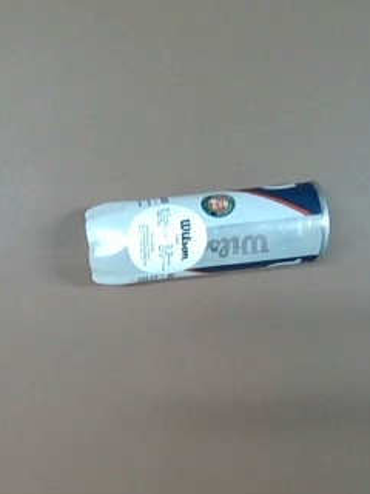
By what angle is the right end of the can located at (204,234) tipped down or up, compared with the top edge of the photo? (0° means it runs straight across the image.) 9 deg up
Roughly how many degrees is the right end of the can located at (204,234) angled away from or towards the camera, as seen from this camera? 10 deg away
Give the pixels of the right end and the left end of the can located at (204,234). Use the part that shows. (329,216) and (88,252)
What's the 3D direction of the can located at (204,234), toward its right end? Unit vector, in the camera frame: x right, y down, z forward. x=0.98, y=-0.13, z=0.13
